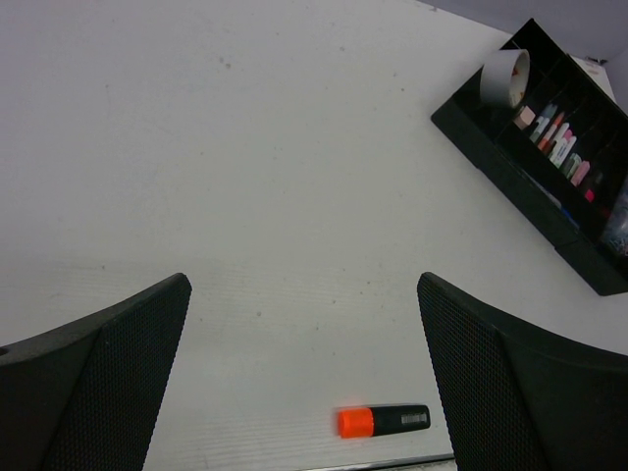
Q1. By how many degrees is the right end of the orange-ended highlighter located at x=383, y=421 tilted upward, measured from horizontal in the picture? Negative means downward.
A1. 4

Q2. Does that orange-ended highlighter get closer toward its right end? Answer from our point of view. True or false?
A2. False.

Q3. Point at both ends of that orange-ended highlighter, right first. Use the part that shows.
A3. x=429, y=417 and x=338, y=424

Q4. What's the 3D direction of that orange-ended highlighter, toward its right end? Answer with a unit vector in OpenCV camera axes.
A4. (0.93, 0.11, 0.35)

